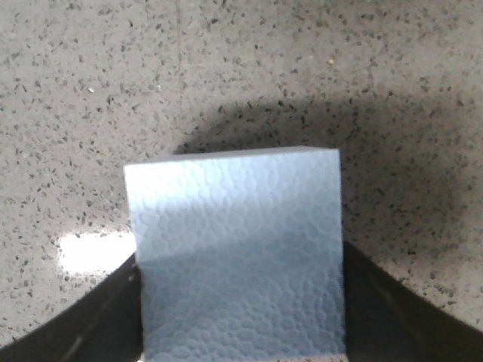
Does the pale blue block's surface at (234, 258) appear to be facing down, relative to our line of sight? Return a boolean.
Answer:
True
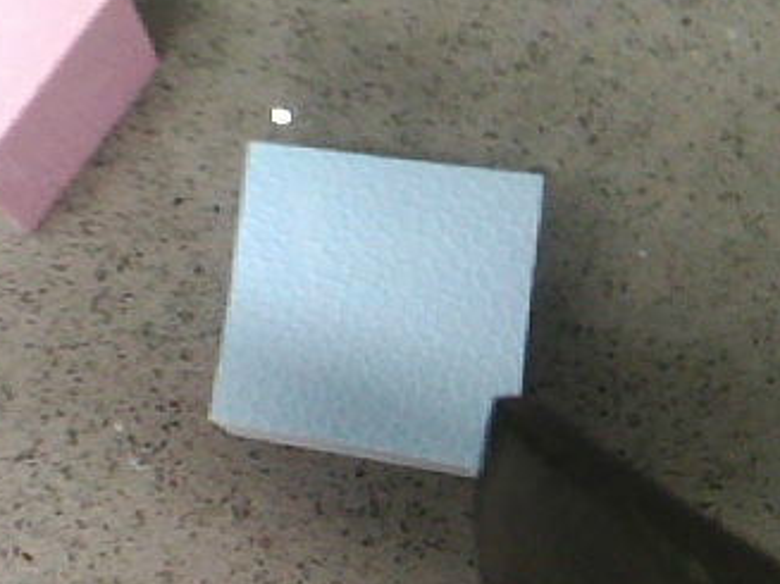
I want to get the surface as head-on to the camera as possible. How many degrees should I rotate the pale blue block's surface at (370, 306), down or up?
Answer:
Turn it 8° down.
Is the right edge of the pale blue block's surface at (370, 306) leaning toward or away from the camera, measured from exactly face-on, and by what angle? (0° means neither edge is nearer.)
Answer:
2° away from the camera.
